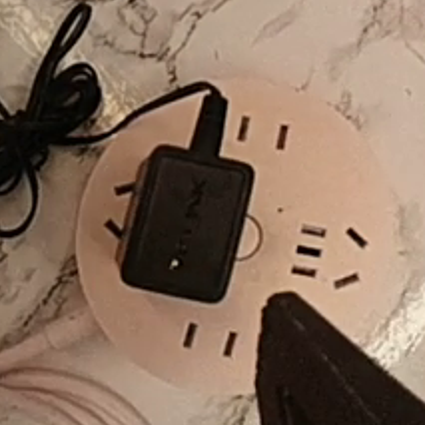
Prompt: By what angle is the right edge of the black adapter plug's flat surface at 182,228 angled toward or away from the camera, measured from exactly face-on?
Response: Away from the camera by 5 deg.

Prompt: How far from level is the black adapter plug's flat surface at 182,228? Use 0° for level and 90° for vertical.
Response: 4 deg.

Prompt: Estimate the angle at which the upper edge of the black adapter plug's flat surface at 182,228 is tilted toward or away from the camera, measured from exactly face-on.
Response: Toward the camera by 1 deg.

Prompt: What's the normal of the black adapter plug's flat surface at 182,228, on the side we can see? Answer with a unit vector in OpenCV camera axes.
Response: (0.13, 0.00, -0.99)

